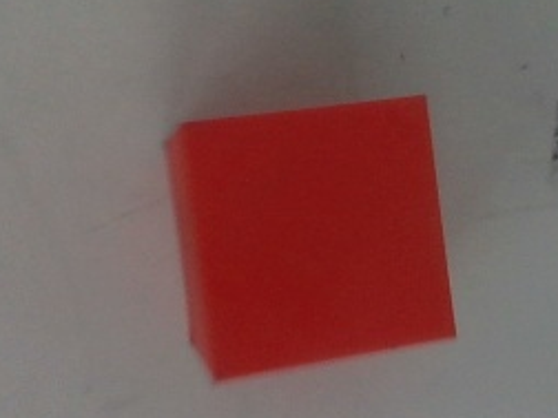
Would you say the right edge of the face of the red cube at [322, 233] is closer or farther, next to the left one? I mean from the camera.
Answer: farther
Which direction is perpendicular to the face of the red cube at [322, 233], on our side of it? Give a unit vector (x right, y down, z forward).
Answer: [0.17, -0.04, -0.98]
